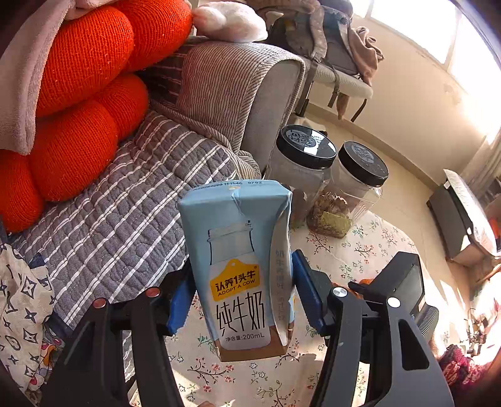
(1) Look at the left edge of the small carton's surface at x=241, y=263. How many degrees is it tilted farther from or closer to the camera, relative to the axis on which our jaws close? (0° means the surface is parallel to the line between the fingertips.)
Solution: closer by 6 degrees
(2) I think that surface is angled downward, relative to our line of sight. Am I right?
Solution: yes
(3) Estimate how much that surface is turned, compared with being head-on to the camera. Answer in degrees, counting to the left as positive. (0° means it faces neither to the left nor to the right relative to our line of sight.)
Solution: -6
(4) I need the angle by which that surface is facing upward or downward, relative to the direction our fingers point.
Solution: up by 5 degrees
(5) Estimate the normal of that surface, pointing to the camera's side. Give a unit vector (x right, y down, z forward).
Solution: (0.14, 0.16, -0.98)
